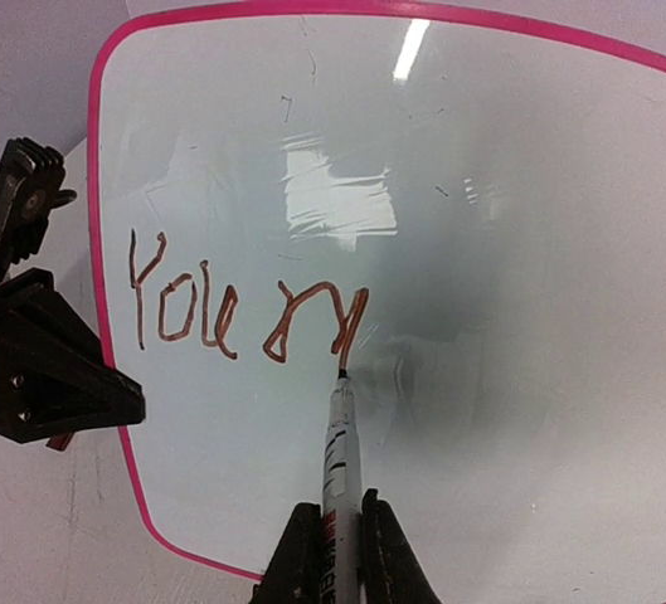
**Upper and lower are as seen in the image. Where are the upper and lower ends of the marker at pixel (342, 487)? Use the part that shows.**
(342, 370) and (342, 603)

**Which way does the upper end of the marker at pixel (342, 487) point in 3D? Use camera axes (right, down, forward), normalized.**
[0.02, -0.18, 0.98]

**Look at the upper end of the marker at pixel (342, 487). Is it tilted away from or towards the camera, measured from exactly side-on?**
Away.

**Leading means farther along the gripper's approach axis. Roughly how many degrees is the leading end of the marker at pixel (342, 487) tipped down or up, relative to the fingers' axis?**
Down by 16°.

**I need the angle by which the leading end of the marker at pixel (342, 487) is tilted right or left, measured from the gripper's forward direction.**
0°.

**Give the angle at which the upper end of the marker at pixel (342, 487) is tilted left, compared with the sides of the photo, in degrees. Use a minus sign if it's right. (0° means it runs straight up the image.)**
0

